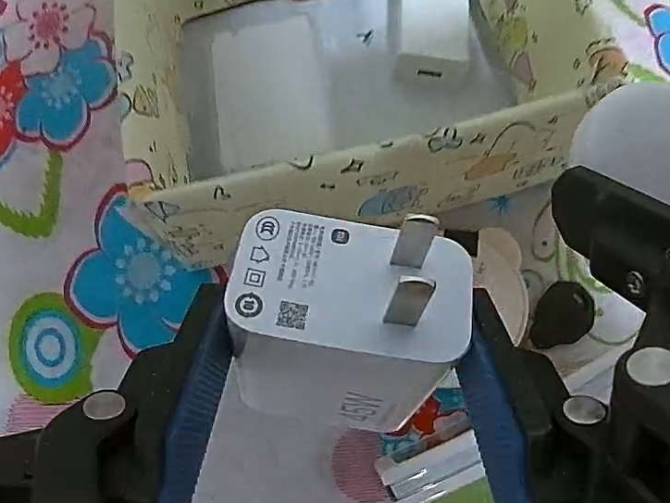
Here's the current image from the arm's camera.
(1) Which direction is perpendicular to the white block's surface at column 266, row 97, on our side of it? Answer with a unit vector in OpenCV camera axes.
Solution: (-0.05, -0.22, -0.98)
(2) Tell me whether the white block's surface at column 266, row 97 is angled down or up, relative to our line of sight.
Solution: Up.
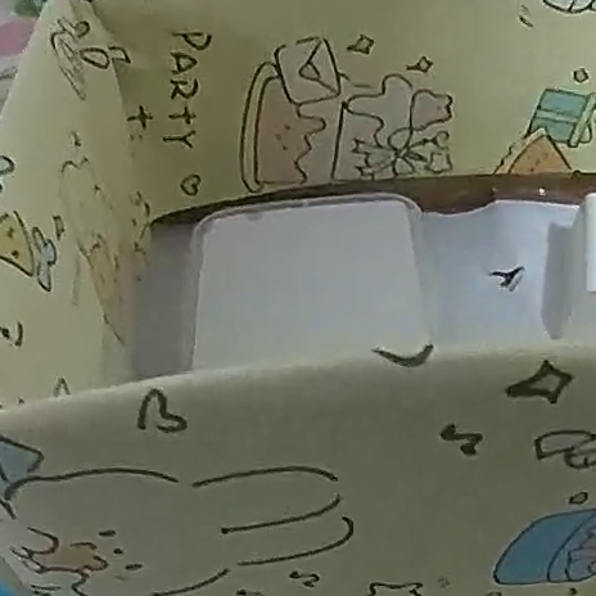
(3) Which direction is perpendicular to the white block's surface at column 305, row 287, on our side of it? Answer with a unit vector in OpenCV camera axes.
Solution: (-0.09, -0.71, -0.70)
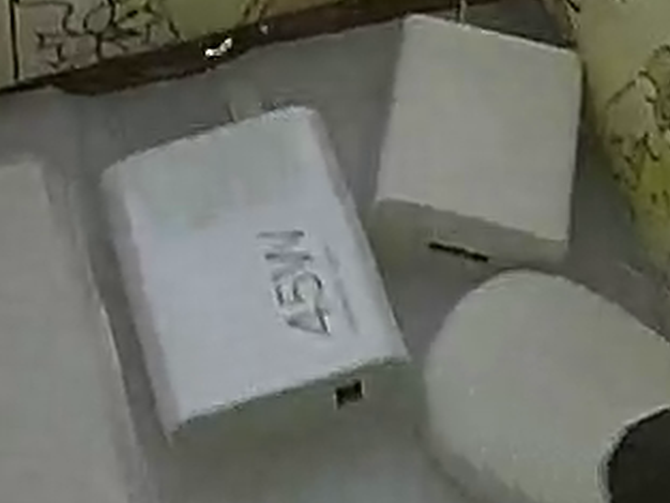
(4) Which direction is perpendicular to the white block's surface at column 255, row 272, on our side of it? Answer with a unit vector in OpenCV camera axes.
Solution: (-0.04, -0.44, -0.90)
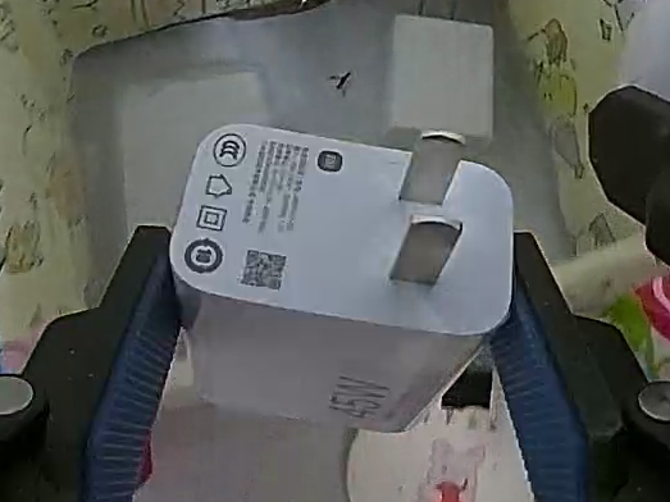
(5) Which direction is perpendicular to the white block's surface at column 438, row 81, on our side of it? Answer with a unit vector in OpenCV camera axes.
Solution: (0.10, -0.18, -0.98)
